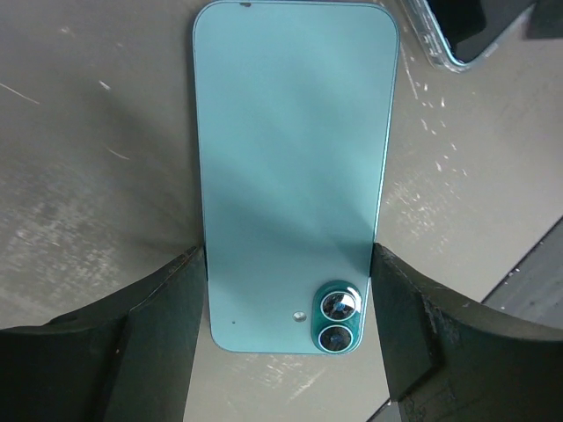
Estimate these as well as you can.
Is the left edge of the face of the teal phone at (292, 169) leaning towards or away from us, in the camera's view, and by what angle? towards by 3 degrees
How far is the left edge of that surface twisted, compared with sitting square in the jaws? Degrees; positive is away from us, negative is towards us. -3
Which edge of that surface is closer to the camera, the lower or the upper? upper
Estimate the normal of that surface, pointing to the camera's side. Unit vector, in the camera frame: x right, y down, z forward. x=0.02, y=0.35, z=-0.94
